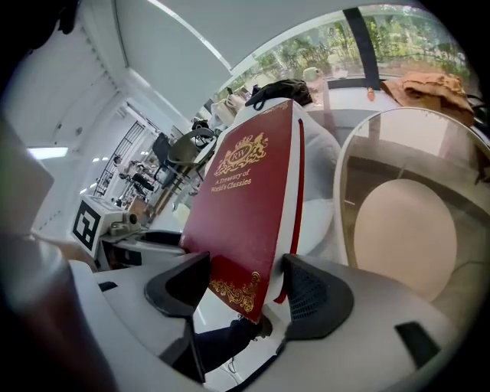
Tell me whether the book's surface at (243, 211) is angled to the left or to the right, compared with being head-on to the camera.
to the left

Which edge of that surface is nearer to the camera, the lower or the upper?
the lower edge

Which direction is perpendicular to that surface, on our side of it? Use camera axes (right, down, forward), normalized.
x=-0.62, y=-0.41, z=-0.67

